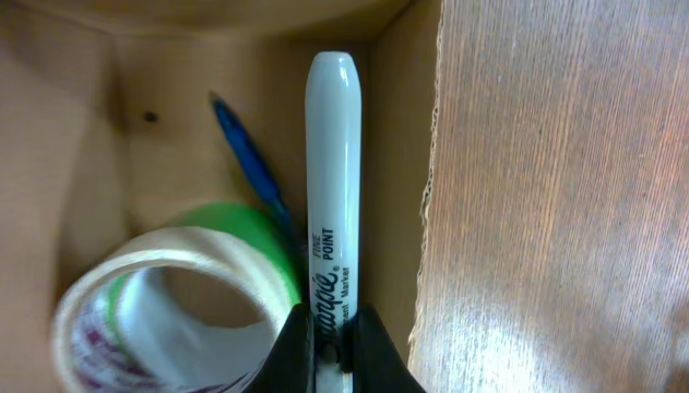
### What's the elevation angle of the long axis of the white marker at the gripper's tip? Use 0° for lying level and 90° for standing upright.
4°.

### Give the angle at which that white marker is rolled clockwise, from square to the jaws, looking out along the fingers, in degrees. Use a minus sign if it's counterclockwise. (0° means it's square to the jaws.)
0

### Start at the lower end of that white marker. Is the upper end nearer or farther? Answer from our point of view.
Nearer.

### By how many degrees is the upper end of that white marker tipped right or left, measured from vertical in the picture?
Right by 1°.

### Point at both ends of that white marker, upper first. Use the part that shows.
(335, 52) and (331, 392)

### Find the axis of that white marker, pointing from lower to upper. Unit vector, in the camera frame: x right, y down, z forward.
[0.02, -0.98, -0.20]

